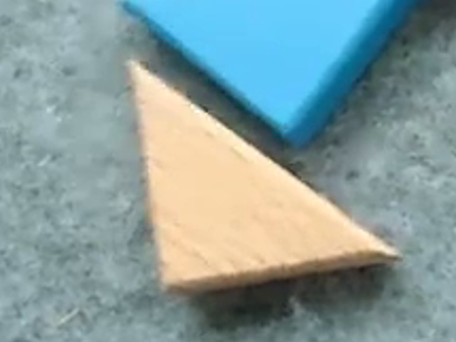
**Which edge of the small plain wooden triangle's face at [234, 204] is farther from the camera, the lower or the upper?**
the upper edge

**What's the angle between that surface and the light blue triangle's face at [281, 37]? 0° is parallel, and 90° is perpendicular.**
1 deg

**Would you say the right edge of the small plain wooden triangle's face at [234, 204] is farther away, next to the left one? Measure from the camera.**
no

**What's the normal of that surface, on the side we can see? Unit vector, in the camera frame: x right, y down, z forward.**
x=-0.30, y=-0.17, z=-0.94

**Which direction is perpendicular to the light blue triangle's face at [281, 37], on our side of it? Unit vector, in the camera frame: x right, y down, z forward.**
x=-0.33, y=-0.18, z=-0.93

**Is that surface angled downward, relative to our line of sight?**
no

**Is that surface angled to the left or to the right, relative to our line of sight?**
to the left

